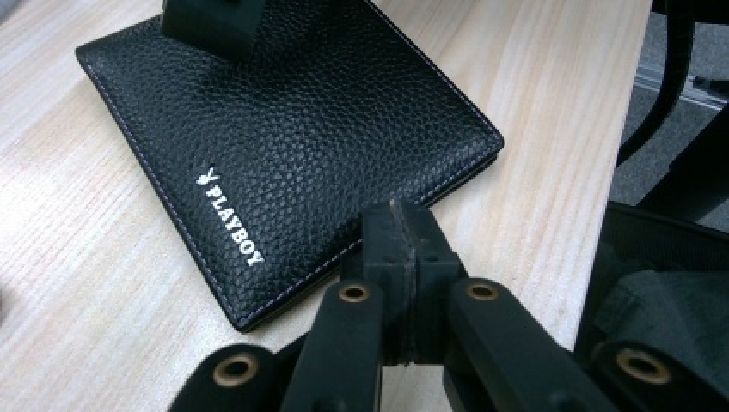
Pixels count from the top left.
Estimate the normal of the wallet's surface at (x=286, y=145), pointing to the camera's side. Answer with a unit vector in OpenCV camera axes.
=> (0.03, -0.38, -0.92)
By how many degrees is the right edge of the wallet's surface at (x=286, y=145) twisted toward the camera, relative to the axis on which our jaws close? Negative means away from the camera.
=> -2
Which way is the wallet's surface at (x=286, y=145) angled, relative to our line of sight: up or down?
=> Up.
